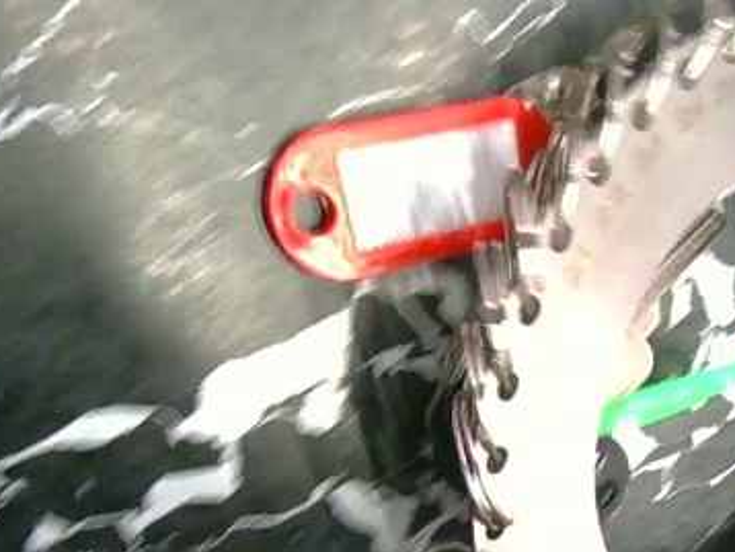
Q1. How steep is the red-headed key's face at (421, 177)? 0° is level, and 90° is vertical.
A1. 3 degrees

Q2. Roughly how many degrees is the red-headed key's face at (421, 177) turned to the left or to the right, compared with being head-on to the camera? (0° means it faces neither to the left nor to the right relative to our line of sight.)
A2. 25 degrees right

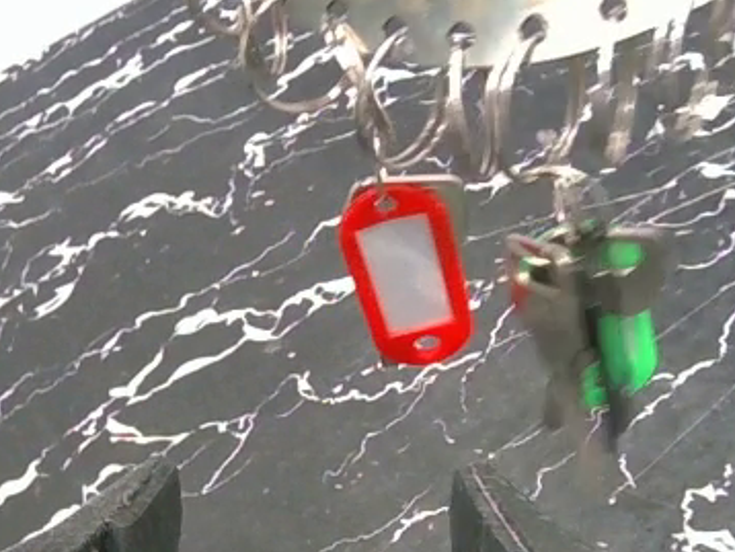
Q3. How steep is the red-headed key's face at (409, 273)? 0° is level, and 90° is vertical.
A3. 75 degrees

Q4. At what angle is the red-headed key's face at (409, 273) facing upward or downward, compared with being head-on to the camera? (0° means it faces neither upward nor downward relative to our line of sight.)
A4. 28 degrees down

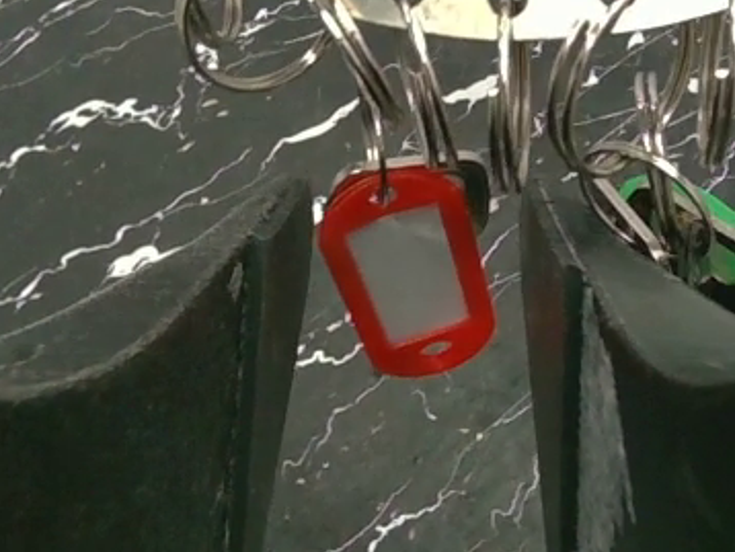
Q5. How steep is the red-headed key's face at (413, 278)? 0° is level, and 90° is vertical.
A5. 70 degrees

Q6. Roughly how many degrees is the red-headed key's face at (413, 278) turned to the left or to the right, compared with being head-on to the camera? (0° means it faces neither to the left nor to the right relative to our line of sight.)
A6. 3 degrees right

